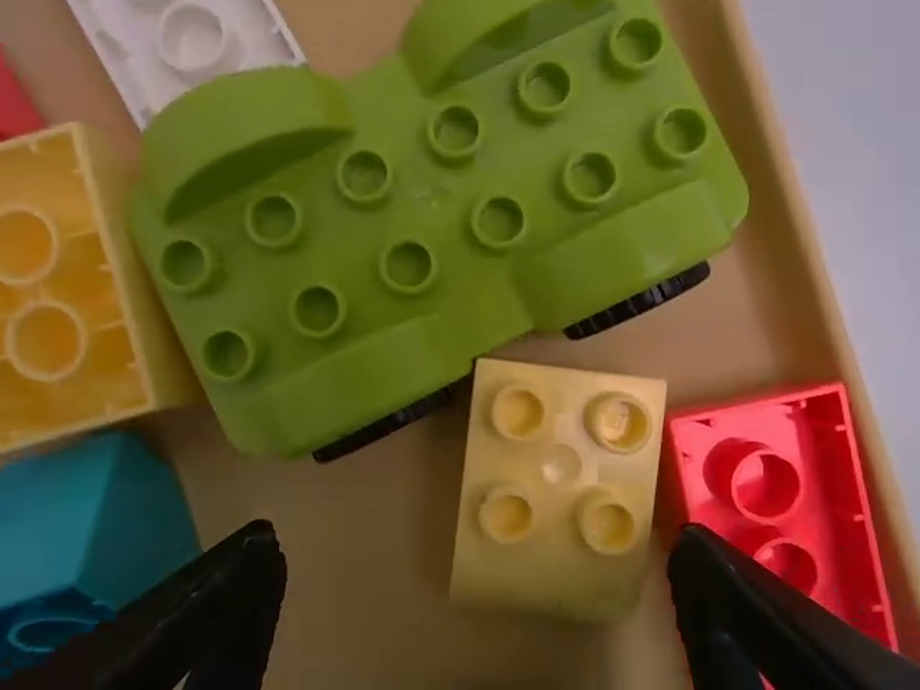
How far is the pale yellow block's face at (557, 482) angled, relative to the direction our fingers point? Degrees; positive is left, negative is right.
3
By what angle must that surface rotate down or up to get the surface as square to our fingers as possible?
turn it 25 deg down
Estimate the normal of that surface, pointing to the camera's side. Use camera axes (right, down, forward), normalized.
x=-0.07, y=0.01, z=-1.00
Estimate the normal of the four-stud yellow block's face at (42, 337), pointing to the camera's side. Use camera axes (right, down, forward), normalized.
x=-0.06, y=-0.01, z=-1.00
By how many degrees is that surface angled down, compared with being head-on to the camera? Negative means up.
-1
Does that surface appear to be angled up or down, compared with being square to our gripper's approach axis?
up
